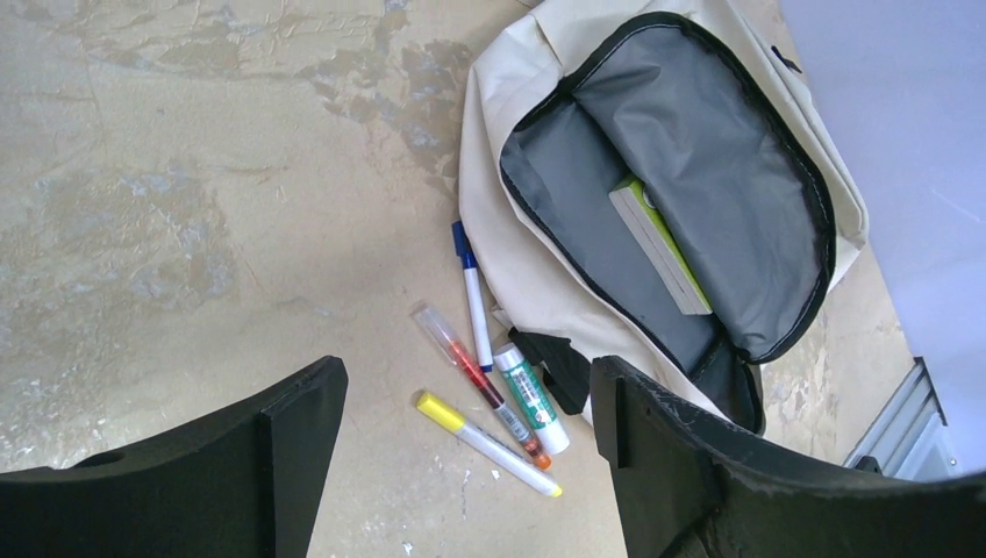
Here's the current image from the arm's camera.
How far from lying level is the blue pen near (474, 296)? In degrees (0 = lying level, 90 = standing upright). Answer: 1 degree.
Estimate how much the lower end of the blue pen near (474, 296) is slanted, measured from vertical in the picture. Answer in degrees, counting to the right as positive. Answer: 11
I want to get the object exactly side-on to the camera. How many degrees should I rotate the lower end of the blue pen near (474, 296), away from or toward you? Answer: Turn it away from me by 4 degrees.
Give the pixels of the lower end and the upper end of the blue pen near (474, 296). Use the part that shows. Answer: (488, 372) and (459, 221)
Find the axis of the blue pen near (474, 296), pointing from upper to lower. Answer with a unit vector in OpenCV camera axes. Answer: (0.19, 0.98, -0.09)
